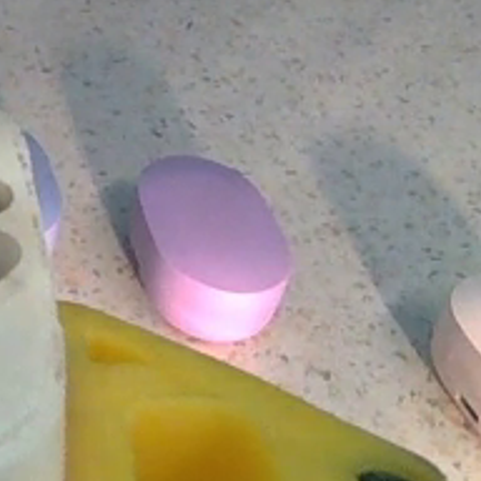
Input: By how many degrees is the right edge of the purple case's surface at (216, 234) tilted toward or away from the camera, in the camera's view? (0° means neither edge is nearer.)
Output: Away by 12 degrees
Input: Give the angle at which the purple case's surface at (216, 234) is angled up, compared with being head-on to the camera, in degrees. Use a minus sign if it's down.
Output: 46
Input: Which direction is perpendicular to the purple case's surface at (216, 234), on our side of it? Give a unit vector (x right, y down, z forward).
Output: [0.16, -0.71, -0.69]
